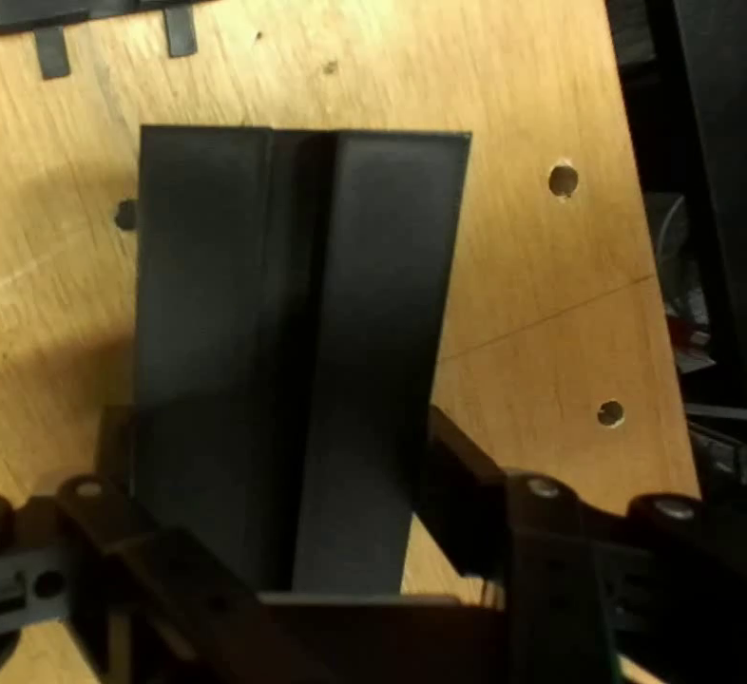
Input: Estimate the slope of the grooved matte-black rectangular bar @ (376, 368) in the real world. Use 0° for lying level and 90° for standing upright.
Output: 3 degrees
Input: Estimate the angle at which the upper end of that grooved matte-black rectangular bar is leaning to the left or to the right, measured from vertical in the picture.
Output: right by 7 degrees
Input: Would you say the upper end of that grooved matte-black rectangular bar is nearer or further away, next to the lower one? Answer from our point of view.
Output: nearer
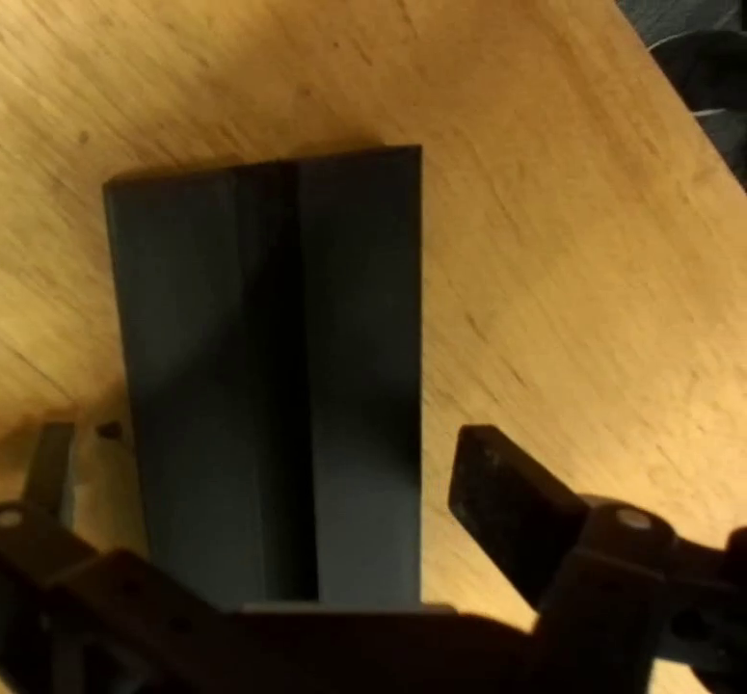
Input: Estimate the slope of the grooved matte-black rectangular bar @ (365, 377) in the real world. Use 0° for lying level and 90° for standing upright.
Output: 1 degree
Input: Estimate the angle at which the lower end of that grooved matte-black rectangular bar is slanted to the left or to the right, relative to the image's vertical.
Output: right by 2 degrees
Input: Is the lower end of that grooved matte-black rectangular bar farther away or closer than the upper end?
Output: farther away
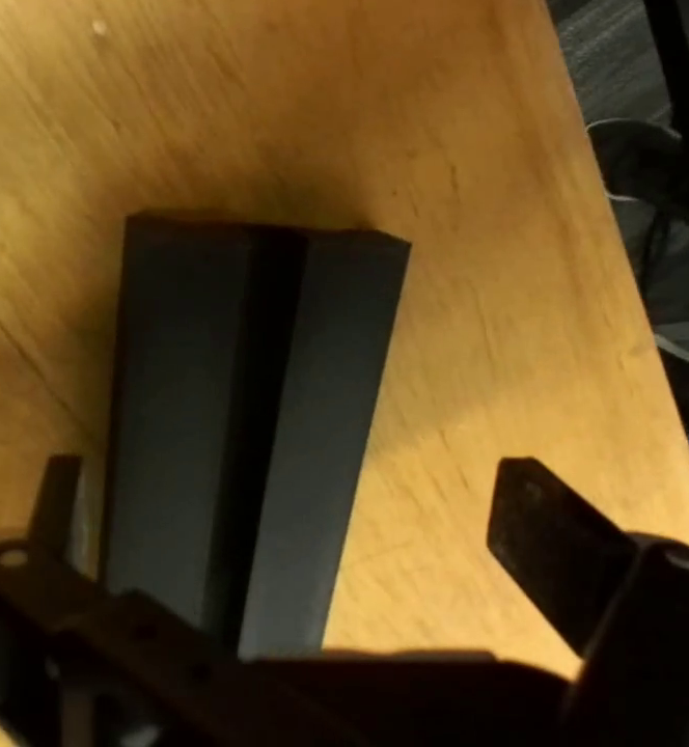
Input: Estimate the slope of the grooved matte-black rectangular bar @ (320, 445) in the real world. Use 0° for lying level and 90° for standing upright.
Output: 2 degrees
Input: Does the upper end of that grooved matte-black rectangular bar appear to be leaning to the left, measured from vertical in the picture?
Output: no
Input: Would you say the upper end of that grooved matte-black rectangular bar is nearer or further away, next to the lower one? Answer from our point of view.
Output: nearer
